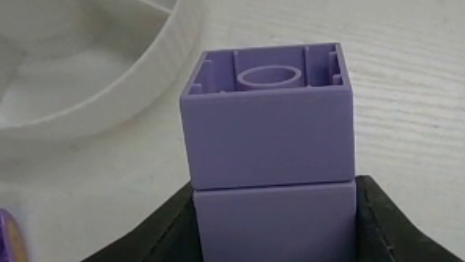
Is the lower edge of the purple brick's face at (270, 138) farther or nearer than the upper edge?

Farther

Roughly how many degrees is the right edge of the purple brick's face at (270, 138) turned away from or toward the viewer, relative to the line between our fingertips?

0 degrees

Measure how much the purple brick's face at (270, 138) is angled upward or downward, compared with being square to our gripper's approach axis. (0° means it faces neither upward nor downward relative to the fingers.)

Up by 29 degrees

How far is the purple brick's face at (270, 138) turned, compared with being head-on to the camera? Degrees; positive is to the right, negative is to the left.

-3

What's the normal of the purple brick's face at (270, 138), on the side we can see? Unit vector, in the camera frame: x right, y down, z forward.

(-0.11, 0.39, -0.91)

